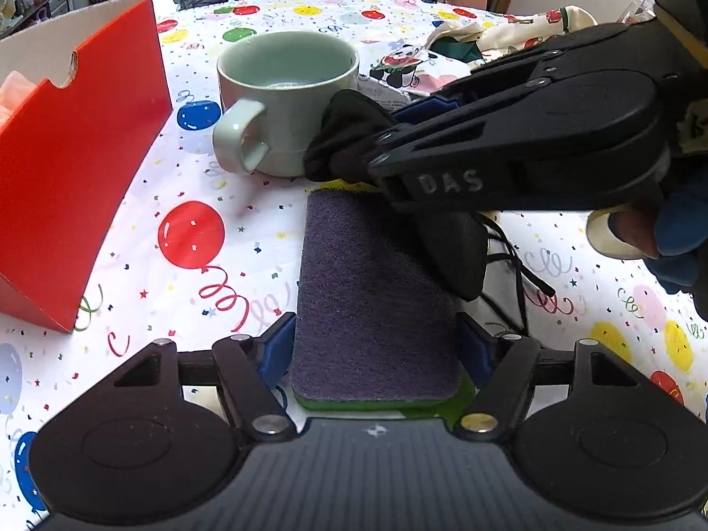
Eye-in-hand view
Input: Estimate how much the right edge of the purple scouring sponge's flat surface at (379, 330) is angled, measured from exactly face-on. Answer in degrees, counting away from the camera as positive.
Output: 5
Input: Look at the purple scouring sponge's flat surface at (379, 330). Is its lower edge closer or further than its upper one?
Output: Closer
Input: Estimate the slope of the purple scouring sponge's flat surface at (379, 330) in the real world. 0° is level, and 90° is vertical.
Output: 4°
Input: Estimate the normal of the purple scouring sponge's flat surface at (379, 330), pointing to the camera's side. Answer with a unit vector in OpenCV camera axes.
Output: x=0.02, y=-0.54, z=-0.84
